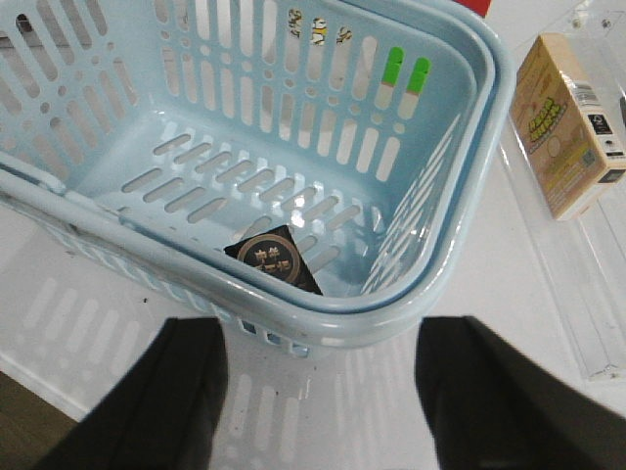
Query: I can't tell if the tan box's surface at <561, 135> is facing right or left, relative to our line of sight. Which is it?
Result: left
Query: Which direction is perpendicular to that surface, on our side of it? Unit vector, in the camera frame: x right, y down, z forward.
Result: [-0.99, 0.05, -0.15]
